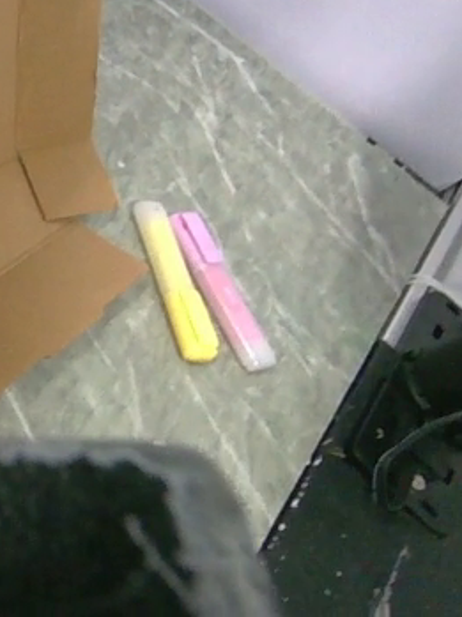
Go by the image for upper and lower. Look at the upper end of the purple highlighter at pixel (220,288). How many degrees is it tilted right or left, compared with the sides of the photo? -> 26° left.
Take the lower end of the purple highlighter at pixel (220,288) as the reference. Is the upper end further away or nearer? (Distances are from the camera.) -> Further away.
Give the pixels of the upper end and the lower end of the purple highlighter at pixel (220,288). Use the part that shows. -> (181,211) and (260,369)
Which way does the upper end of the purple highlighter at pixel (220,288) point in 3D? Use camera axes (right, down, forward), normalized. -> x=-0.39, y=-0.90, z=0.19
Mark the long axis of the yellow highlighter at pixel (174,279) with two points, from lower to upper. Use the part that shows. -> (206,362) and (143,200)
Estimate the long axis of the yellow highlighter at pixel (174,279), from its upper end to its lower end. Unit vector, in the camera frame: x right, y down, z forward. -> x=0.31, y=0.87, z=-0.39
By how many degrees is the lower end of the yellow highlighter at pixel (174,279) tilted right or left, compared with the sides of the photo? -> 21° right.
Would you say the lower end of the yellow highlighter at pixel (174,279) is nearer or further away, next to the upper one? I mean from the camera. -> Nearer.
